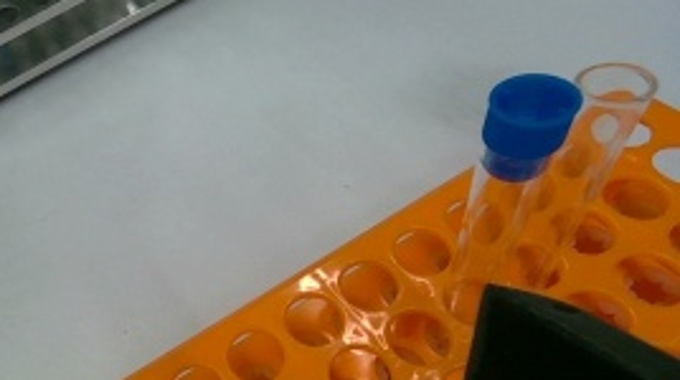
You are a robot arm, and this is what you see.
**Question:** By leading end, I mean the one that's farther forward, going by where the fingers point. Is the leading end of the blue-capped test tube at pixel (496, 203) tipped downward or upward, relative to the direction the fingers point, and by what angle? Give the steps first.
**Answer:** Ends: lower (453, 318); upper (544, 75)
Axis, upper to lower (right, down, forward): [0.04, 0.56, 0.83]
Fingers: [-0.33, -0.20, 0.92]
Result: 47 deg down

